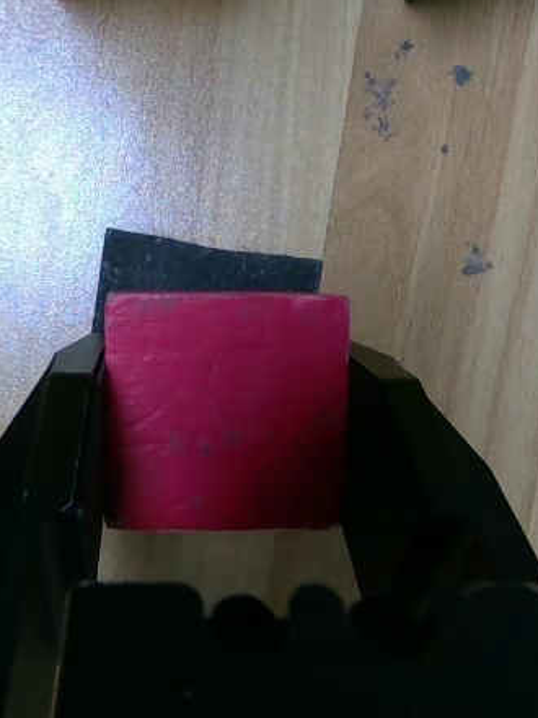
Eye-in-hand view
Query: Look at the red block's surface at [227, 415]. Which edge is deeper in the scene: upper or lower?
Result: the lower edge
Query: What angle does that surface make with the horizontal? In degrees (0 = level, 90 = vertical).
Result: 3 degrees
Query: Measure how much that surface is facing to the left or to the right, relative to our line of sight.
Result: 6 degrees to the right
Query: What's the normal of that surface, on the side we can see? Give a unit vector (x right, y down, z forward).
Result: x=0.17, y=0.09, z=-0.98
